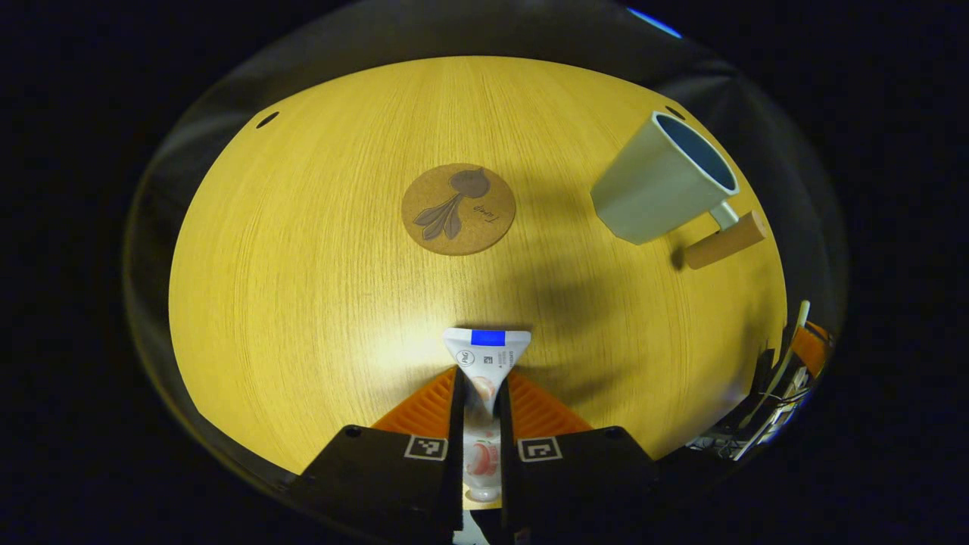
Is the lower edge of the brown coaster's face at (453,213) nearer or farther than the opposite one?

nearer

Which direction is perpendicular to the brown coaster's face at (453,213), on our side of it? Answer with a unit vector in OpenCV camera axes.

(0.02, -0.20, -0.98)

